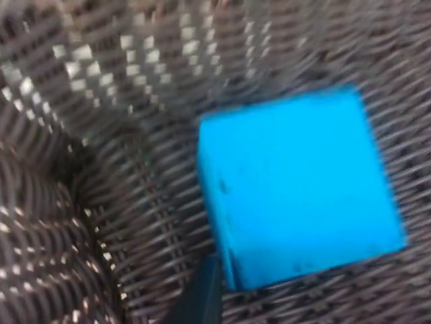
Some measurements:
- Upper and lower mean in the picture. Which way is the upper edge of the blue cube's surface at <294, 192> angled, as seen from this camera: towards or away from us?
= away from us
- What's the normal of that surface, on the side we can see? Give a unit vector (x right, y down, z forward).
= (0.03, -0.28, -0.96)
